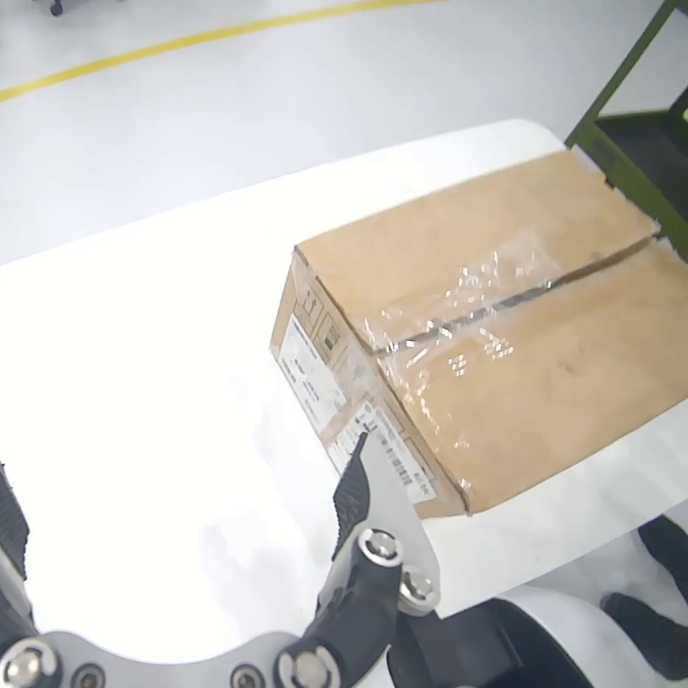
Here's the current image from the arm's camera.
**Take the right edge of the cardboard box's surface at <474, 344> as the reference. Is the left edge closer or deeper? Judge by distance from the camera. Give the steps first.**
Normal (right, down, forward): (0.29, -0.48, -0.83)
Result: closer

